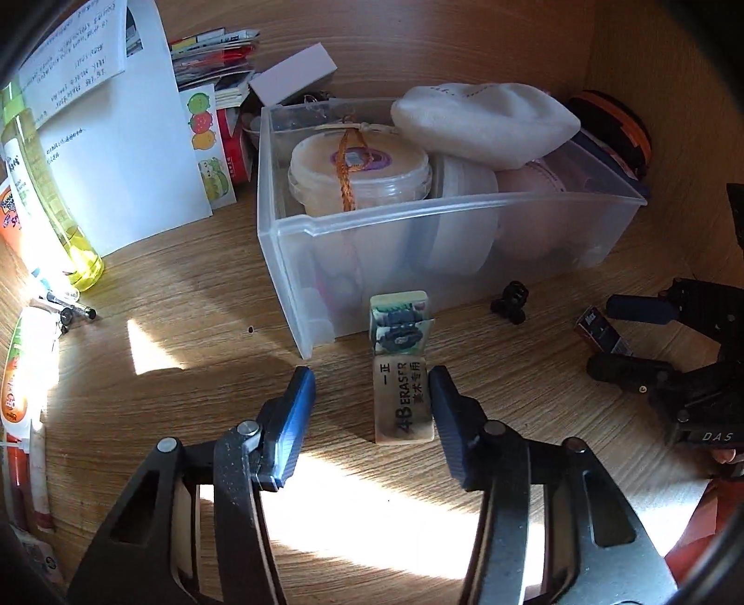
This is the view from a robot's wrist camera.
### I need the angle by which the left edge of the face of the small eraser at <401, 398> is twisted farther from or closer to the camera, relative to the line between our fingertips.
Farther by 3 deg

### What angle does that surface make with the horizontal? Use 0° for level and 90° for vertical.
4 deg

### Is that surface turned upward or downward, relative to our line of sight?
Up

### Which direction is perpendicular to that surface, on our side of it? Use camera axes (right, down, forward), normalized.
(-0.04, -0.57, -0.82)

